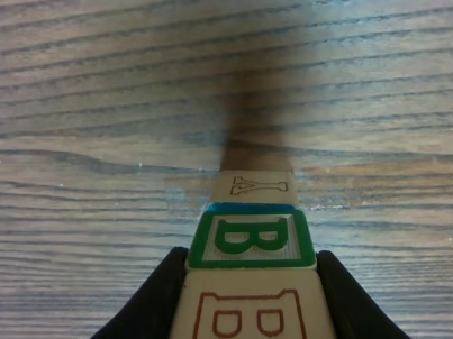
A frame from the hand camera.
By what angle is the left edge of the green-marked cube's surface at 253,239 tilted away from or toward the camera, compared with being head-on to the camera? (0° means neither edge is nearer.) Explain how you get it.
Normal (right, down, forward): x=0.00, y=-0.91, z=-0.41
Result: 3° toward
